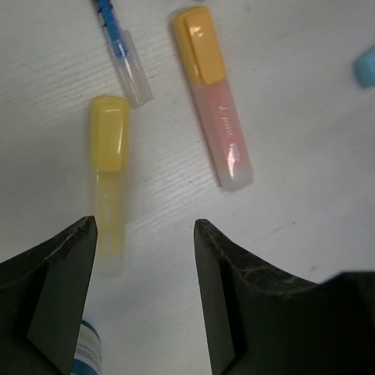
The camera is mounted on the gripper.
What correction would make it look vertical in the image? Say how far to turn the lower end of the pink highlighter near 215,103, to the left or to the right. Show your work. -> Ends: lower 239,189; upper 187,8
Result: Turn it 16° to the left.
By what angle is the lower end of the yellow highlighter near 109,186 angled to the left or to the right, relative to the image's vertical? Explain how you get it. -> Ends: lower 110,276; upper 108,95
Result: 1° to the right.
